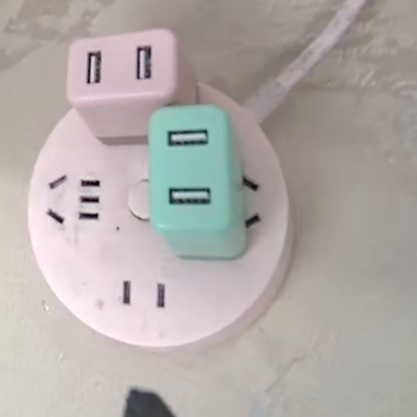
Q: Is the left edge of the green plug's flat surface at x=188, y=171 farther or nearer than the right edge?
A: farther
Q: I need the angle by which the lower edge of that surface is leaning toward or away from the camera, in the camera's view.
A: toward the camera by 15 degrees
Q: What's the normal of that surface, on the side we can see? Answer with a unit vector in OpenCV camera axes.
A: x=-0.11, y=-0.22, z=-0.97
